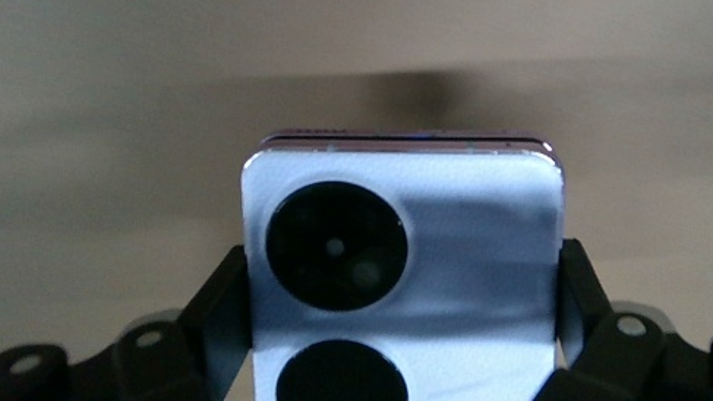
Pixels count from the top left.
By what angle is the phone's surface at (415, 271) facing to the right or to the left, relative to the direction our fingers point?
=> right by 3°
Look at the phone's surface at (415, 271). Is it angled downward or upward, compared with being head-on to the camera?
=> down
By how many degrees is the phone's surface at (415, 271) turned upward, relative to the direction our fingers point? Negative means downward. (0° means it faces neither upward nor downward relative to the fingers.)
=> 0
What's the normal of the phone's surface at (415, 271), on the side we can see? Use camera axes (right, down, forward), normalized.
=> x=-0.09, y=0.37, z=-0.93
